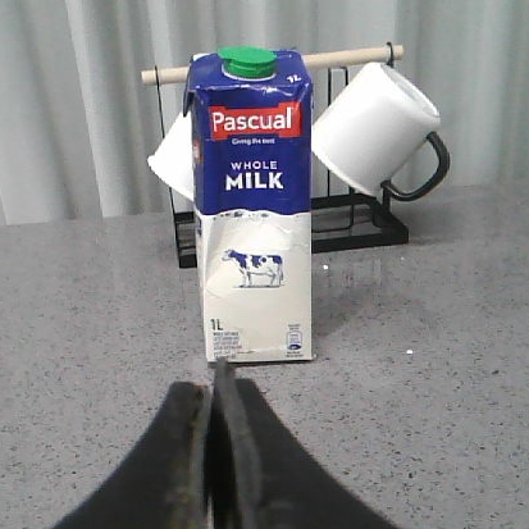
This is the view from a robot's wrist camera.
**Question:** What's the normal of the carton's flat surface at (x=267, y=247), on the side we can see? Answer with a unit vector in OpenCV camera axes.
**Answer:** (0.01, 0.38, -0.92)

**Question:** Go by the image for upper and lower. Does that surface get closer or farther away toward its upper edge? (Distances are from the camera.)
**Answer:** Closer

